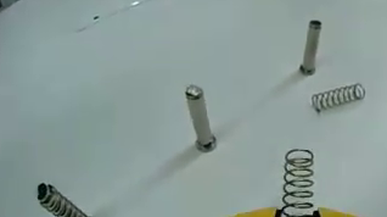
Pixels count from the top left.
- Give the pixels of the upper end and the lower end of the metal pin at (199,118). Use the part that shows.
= (192,85) and (208,151)
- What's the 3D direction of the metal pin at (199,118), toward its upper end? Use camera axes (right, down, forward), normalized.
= (-0.18, -0.67, -0.72)
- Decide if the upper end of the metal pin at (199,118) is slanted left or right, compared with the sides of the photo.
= Left
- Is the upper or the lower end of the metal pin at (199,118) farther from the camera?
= The lower end
